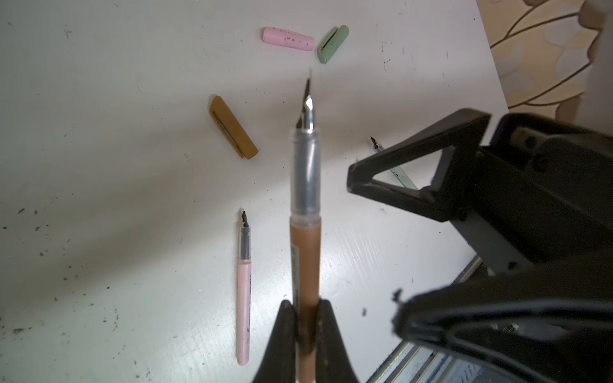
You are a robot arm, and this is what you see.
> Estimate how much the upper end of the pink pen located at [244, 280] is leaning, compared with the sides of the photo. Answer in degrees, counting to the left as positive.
-1
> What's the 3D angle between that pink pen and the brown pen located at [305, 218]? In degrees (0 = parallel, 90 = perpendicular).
21°
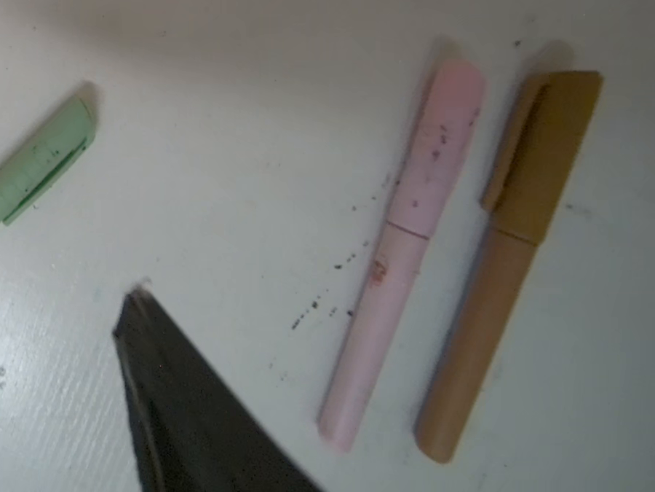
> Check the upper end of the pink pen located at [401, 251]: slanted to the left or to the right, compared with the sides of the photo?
to the right
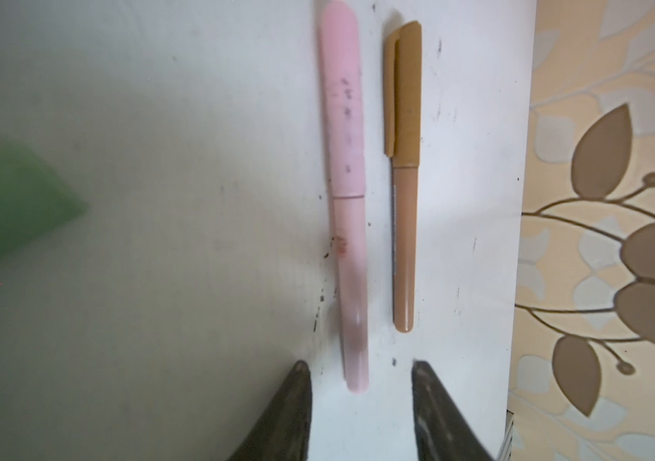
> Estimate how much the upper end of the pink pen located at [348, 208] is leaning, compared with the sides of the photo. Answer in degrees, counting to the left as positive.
3
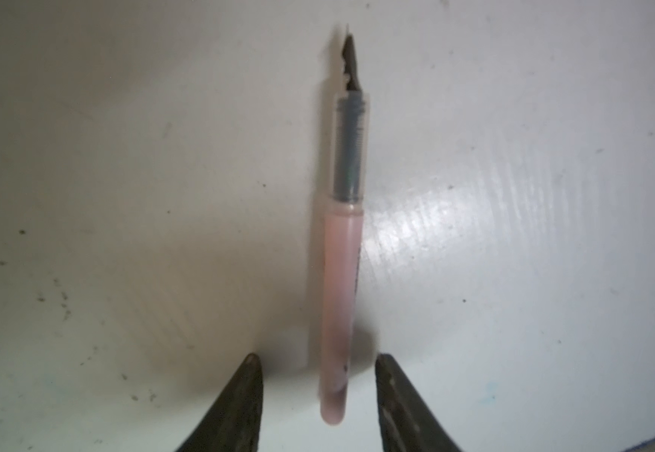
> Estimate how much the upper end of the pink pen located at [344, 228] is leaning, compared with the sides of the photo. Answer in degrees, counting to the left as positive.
-4
